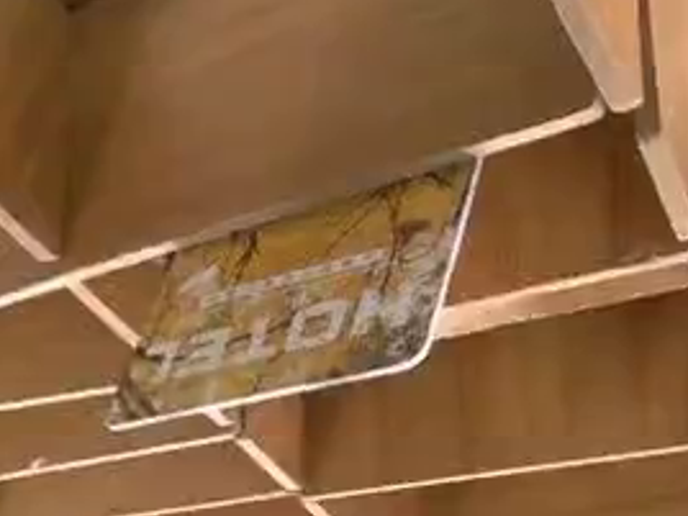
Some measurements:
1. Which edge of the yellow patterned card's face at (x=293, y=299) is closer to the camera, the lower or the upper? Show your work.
Normal (right, down, forward): (-0.50, -0.70, -0.51)
Result: the lower edge
